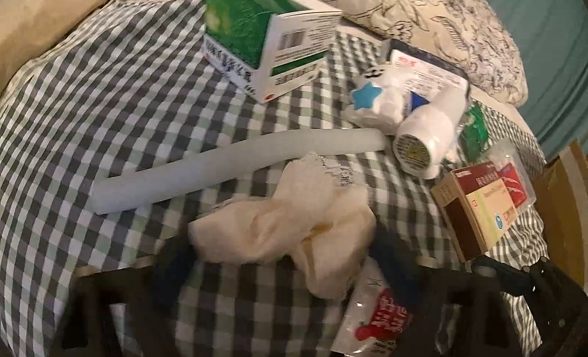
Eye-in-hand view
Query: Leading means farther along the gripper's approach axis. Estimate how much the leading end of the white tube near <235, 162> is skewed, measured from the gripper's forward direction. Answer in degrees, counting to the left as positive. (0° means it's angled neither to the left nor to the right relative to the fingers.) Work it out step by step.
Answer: Ends: right <383, 126>; left <89, 200>
Axis, left to right (right, down, forward): [0.88, -0.27, 0.40]
Fingers: [-0.05, -0.36, 0.93]
Result: -65
